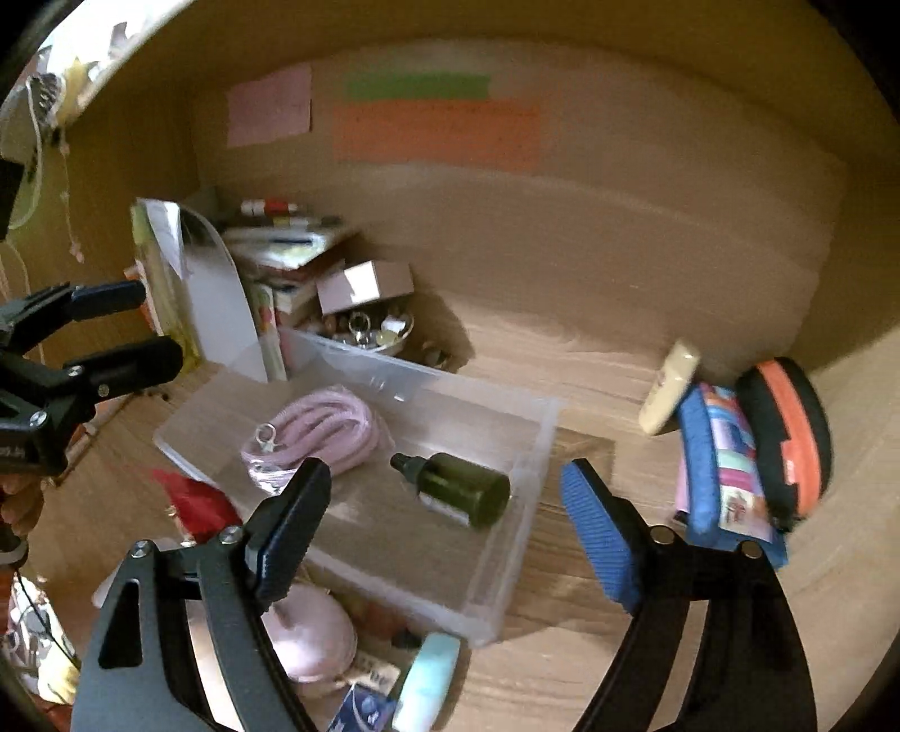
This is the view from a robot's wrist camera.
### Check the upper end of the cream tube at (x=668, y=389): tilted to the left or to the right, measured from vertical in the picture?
To the right.

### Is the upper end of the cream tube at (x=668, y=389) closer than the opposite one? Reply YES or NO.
YES

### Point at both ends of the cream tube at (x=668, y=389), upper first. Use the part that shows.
(x=690, y=343) and (x=644, y=433)

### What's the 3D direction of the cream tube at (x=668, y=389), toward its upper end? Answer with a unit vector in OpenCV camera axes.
x=0.03, y=-0.79, z=-0.62

